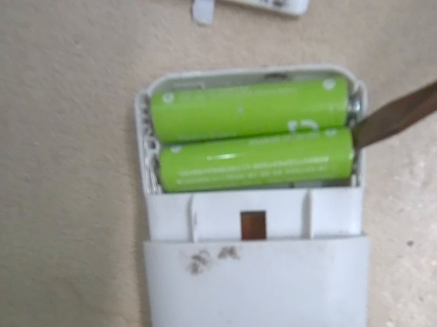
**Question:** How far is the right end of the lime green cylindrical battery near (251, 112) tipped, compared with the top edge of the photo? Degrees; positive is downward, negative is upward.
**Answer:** -6

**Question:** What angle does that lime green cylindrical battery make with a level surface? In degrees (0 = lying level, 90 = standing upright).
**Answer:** 0°

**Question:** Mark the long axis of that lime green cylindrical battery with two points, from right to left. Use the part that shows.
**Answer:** (349, 101) and (152, 123)

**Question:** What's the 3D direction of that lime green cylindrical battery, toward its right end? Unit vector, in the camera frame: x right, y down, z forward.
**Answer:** [0.99, -0.12, -0.11]

